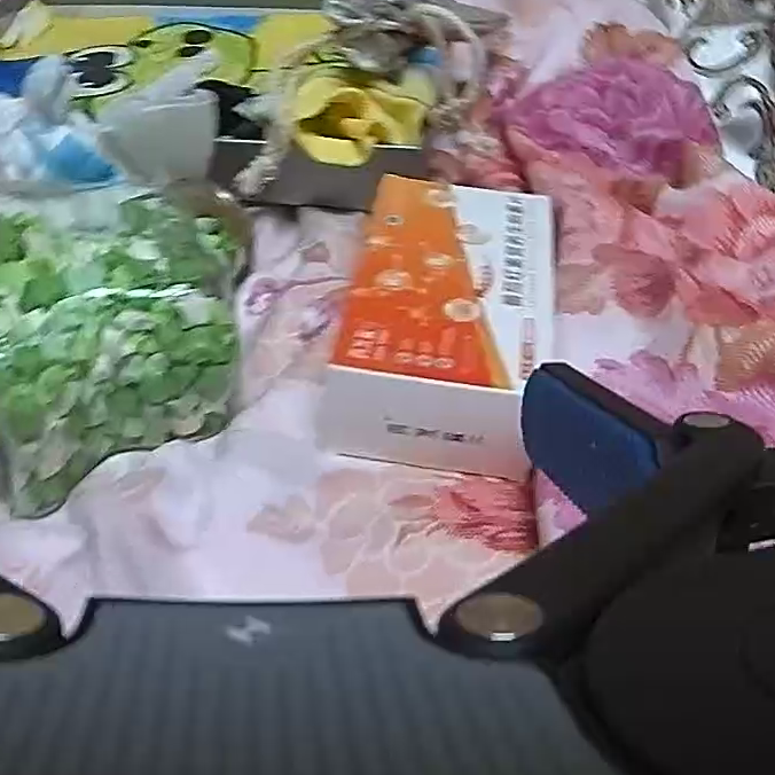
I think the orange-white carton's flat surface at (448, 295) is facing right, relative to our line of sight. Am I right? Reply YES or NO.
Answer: YES
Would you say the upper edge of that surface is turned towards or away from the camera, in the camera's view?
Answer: Away
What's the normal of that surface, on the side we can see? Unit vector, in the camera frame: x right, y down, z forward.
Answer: [0.08, -0.70, -0.71]
